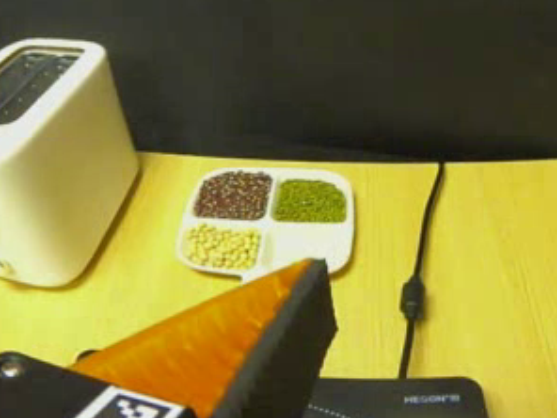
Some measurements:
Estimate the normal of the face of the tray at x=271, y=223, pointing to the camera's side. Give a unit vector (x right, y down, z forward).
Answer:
x=-0.11, y=-0.69, z=-0.72
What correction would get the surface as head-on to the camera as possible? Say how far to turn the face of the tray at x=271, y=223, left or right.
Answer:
turn it right by 9 degrees
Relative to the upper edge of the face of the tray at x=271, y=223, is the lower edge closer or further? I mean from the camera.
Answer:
closer
